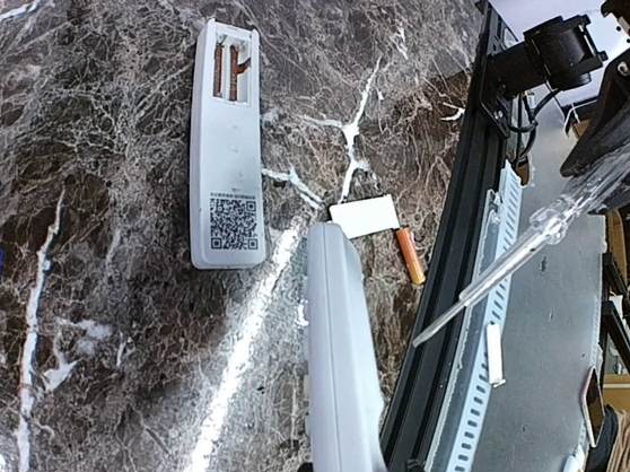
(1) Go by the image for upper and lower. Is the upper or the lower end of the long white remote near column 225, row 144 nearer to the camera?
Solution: lower
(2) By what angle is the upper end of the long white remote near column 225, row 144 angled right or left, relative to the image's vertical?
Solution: left by 1°
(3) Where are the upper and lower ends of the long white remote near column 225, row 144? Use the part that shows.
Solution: column 228, row 19 and column 231, row 269
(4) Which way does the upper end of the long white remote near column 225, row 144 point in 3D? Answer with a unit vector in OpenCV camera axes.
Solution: (-0.11, -0.97, 0.23)
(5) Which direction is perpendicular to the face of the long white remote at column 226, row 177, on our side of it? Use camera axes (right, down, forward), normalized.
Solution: (0.55, -0.20, -0.81)
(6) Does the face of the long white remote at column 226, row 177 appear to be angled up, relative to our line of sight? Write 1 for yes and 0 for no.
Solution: 1
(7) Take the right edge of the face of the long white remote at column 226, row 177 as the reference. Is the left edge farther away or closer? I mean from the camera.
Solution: closer
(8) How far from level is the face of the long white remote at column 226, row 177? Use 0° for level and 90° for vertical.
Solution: 0°
